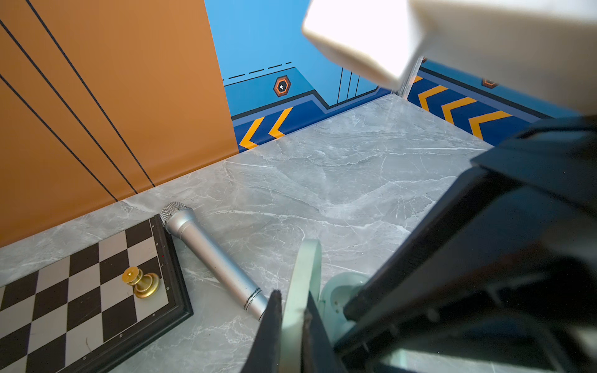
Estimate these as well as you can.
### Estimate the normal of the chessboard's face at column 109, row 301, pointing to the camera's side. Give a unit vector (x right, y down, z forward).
[0.02, -0.65, -0.76]

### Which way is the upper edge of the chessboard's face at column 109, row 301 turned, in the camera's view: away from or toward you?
away from me

